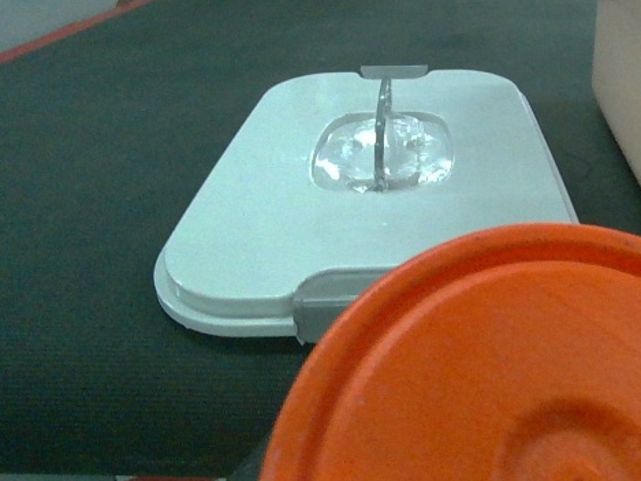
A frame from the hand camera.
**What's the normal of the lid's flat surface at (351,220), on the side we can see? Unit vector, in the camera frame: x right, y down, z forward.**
(-0.13, -0.81, -0.57)

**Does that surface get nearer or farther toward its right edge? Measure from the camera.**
Nearer

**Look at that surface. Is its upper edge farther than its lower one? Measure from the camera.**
Yes

